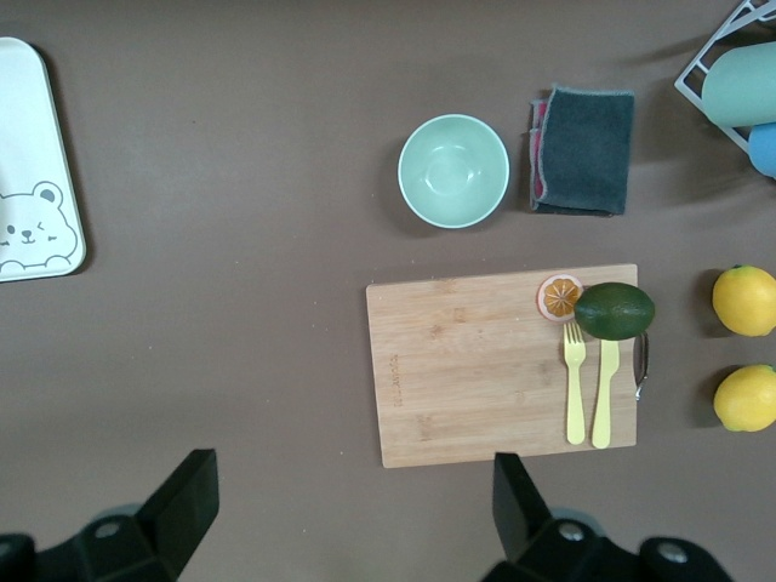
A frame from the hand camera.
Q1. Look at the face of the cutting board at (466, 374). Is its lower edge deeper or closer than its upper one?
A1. Deeper

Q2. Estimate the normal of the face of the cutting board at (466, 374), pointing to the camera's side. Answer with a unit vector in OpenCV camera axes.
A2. x=0.00, y=0.16, z=-0.99

